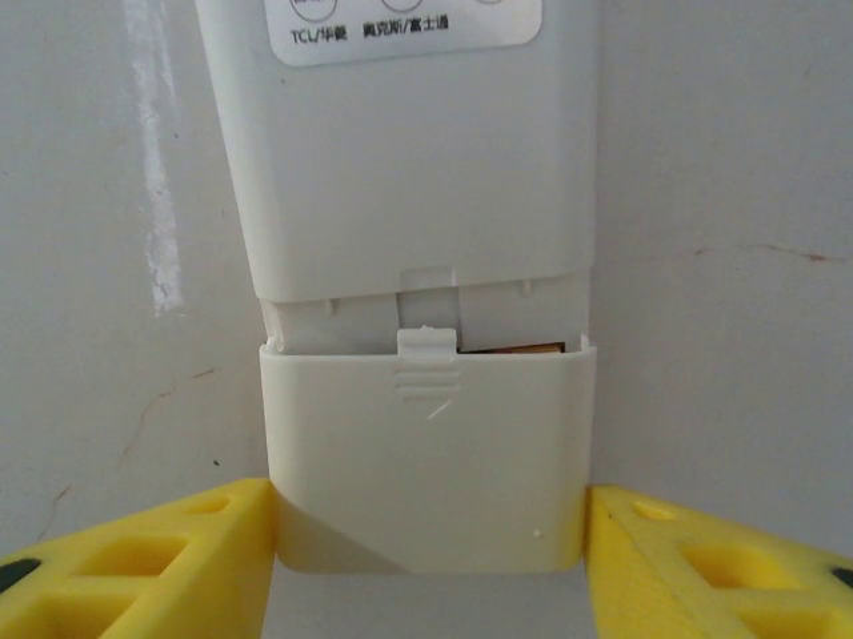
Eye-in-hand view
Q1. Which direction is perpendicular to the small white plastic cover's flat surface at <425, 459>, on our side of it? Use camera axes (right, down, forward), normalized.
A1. [-0.02, 0.24, -0.97]

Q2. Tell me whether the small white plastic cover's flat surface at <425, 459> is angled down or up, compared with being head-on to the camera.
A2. down

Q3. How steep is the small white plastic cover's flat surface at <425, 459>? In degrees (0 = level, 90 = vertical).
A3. 8°

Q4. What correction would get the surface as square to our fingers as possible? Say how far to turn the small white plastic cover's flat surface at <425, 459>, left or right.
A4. turn it 1° right

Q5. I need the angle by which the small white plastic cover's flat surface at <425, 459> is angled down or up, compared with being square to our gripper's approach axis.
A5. 13° up

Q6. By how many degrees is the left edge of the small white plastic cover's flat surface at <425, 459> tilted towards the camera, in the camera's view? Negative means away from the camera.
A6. -2

